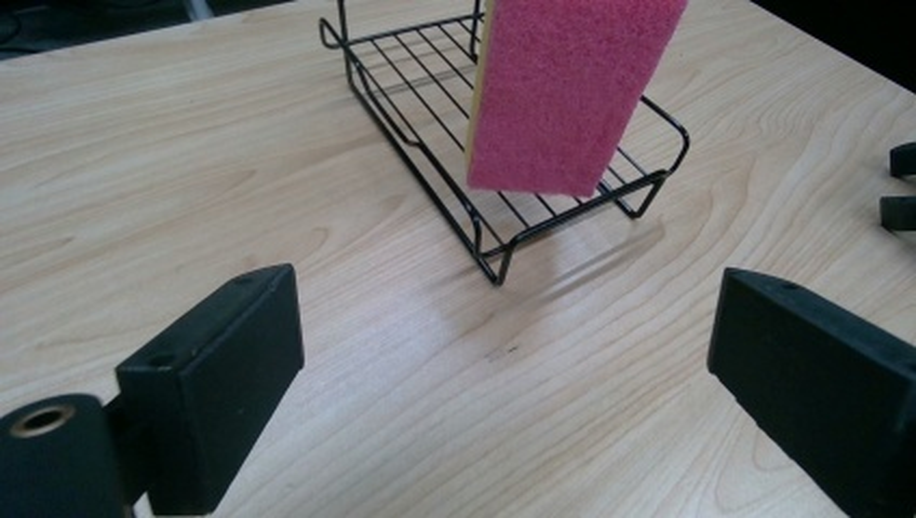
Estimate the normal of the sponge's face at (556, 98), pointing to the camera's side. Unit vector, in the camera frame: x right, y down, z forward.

[0.00, 0.83, -0.56]

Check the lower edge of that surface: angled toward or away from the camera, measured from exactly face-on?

away

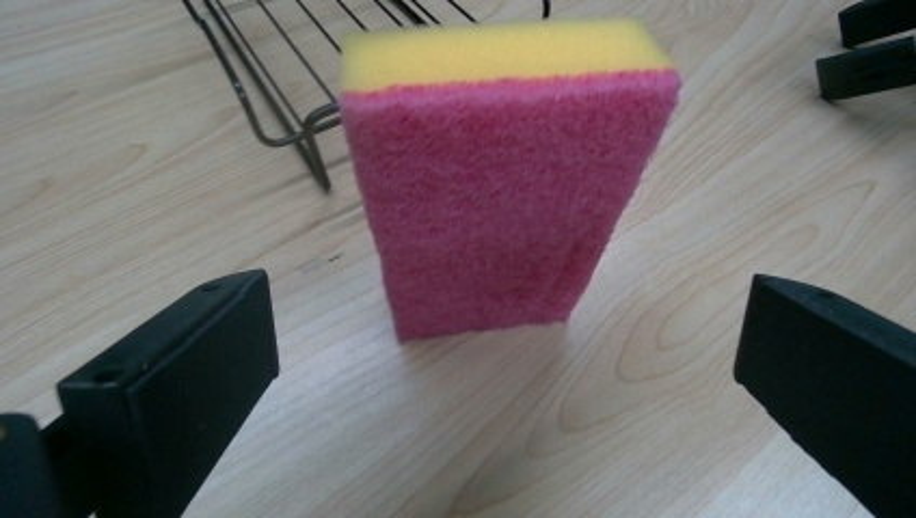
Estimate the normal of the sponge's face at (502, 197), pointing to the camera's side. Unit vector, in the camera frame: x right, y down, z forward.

[0.13, 0.84, -0.52]

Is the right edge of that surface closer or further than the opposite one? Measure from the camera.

further

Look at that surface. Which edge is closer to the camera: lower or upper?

upper

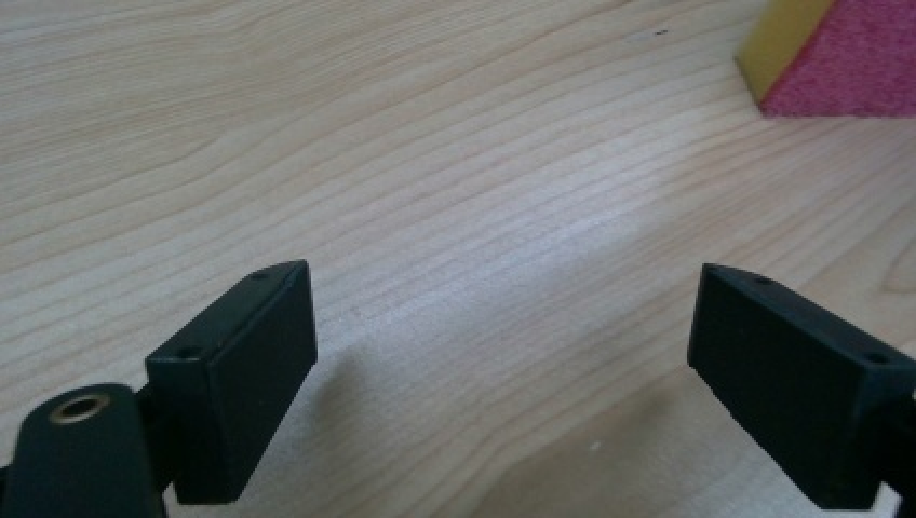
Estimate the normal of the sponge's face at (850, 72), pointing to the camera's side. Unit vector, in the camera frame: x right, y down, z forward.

[-0.04, 0.90, -0.43]

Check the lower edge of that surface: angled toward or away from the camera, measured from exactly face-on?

away

